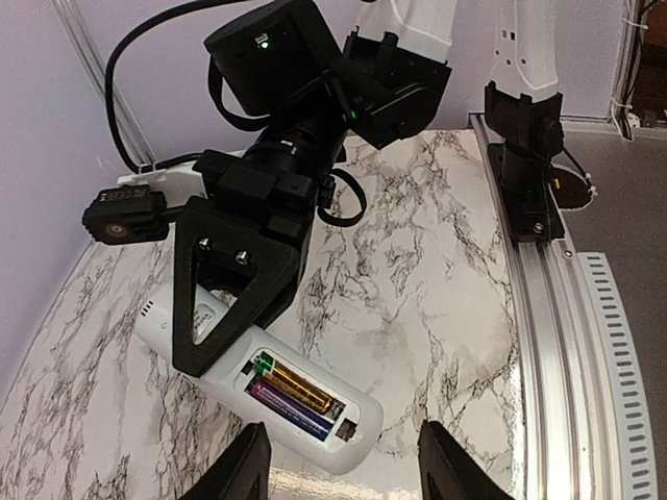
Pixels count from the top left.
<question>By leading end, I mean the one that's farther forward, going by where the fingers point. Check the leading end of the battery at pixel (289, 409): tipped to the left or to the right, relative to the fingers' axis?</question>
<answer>To the left.</answer>
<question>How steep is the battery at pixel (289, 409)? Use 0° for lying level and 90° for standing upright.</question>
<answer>25 degrees.</answer>
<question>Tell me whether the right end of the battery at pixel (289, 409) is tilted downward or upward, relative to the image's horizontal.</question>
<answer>Downward.</answer>
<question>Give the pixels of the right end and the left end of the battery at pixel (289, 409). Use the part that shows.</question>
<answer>(329, 434) and (251, 383)</answer>
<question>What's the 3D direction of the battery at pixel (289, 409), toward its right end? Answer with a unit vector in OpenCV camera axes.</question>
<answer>[0.84, 0.53, -0.14]</answer>
